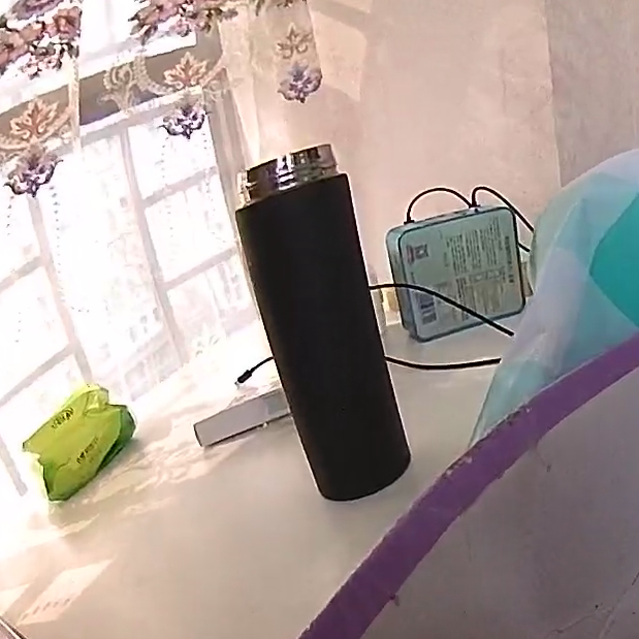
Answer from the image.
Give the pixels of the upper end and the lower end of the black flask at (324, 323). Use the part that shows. (291, 153) and (370, 495)
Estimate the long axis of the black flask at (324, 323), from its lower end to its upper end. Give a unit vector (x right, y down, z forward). [-0.27, -0.94, -0.19]
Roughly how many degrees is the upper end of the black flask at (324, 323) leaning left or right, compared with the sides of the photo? 13 degrees left
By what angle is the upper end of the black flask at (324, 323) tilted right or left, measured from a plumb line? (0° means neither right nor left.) 3 degrees right
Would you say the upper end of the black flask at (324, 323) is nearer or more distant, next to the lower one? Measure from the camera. nearer
